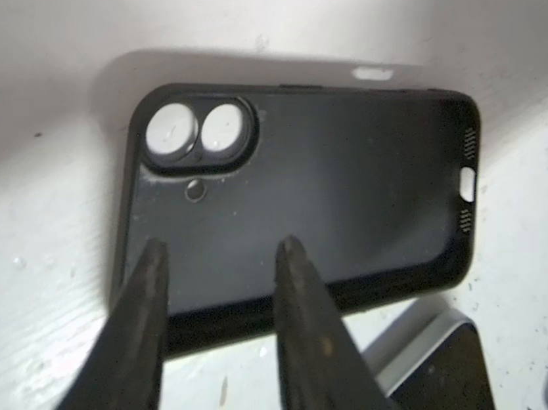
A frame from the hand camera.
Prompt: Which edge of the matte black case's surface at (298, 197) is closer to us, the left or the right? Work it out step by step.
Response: Normal (right, down, forward): x=0.51, y=0.36, z=-0.78
Result: left

